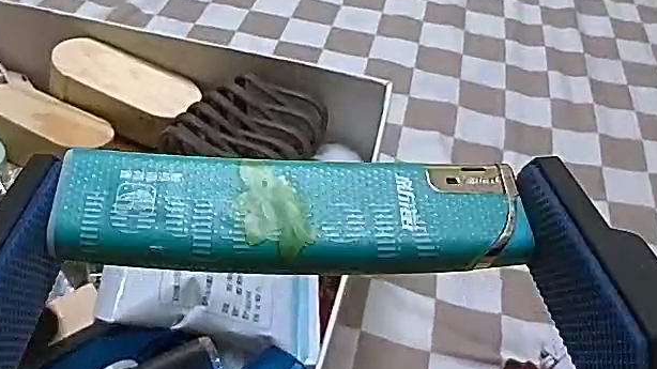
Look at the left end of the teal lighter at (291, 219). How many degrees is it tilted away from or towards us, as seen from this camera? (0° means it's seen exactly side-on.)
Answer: Towards us by 4 degrees.
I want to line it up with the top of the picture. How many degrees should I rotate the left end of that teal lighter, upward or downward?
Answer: Turn it downward by 1 degree.
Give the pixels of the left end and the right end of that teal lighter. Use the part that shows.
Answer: (49, 204) and (532, 214)
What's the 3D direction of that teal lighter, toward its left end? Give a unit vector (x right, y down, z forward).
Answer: (-0.99, -0.02, -0.12)
